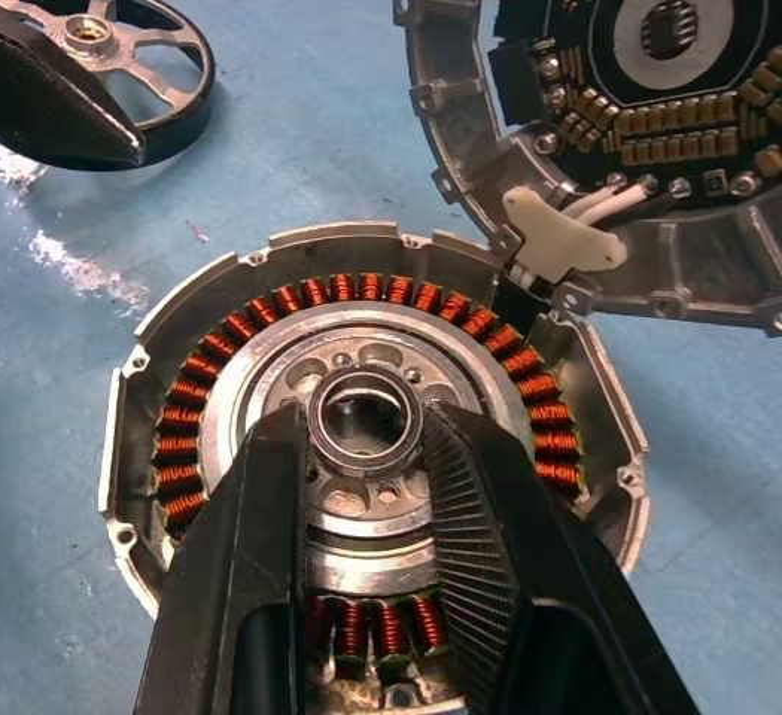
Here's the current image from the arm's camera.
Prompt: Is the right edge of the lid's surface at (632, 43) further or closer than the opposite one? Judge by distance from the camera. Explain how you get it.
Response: Normal (right, down, forward): (-0.67, 0.36, -0.65)
Result: Closer

